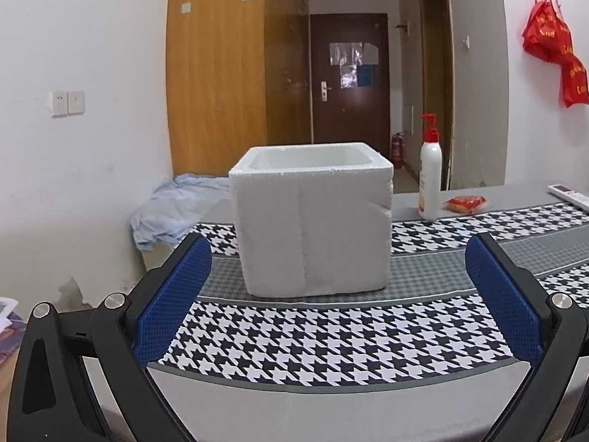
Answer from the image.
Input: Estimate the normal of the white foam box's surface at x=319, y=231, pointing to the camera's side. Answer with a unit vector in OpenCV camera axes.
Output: x=0.00, y=0.40, z=-0.92
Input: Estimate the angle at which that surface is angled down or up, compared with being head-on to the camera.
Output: 25 degrees down
